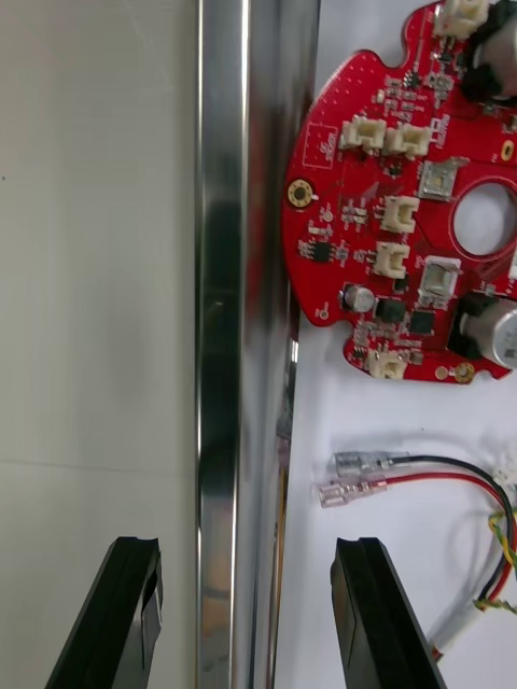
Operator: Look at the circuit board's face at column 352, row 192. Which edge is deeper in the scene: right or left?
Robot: Right
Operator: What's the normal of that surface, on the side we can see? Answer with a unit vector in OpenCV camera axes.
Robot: x=0.09, y=0.29, z=-0.95
